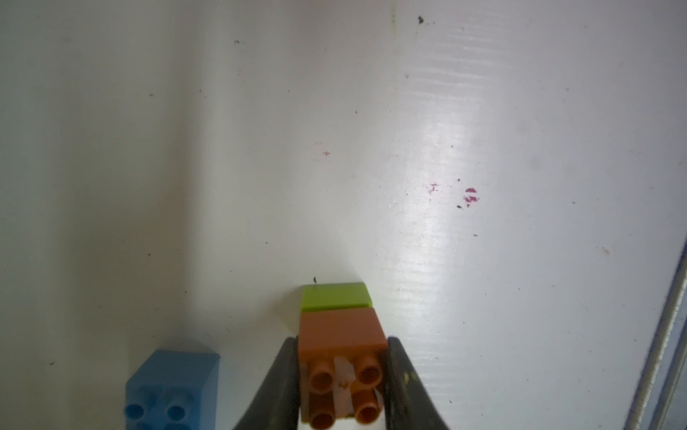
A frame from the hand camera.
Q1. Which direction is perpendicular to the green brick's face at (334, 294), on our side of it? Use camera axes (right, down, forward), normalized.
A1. x=0.00, y=-0.98, z=-0.21

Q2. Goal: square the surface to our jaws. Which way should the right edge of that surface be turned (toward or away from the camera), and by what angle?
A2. 0 deg.

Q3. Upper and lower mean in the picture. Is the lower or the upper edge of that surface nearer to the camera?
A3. The lower edge.

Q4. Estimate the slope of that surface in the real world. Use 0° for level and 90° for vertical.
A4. 89 deg.

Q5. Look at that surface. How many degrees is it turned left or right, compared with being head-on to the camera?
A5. 2 deg left.

